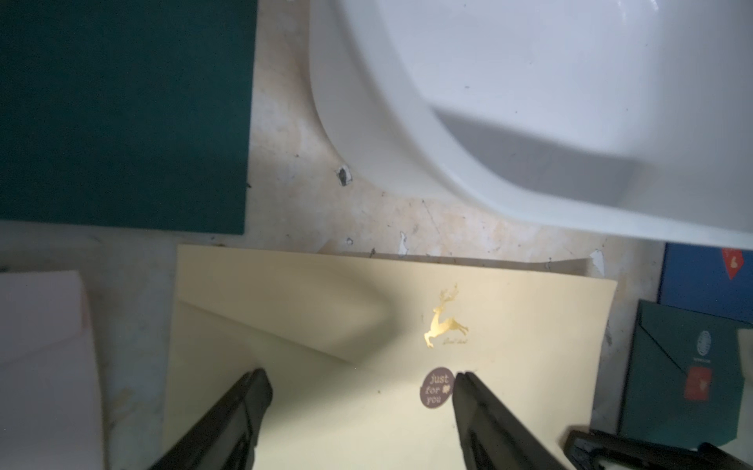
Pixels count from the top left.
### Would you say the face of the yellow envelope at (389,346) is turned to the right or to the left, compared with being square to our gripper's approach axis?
to the right

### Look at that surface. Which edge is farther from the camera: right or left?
the right edge

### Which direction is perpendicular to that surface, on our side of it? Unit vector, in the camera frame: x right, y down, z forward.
(0.40, 0.05, -0.91)

